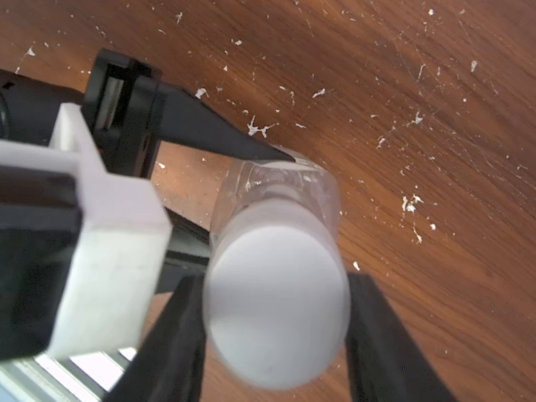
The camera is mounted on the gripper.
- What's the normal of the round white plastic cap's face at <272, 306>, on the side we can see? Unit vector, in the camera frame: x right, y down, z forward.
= (0.01, 0.22, -0.98)
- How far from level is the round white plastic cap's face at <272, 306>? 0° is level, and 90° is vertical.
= 4 deg
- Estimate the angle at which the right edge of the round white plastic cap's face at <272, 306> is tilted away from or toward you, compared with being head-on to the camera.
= 1 deg away
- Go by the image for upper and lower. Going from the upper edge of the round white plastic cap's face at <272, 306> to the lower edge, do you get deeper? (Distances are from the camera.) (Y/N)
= Y
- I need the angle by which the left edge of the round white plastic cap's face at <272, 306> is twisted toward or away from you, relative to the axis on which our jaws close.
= 0 deg
